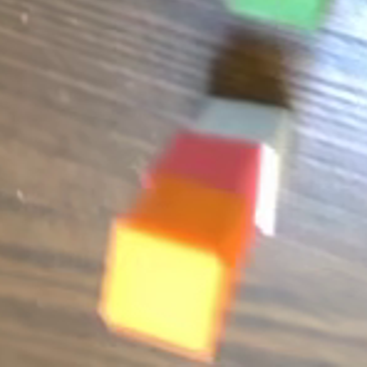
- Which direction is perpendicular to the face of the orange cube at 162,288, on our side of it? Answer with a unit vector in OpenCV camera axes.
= [-0.32, 0.46, -0.83]
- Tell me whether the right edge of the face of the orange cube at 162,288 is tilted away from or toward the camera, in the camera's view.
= Toward.
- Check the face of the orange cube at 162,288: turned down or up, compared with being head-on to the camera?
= Down.
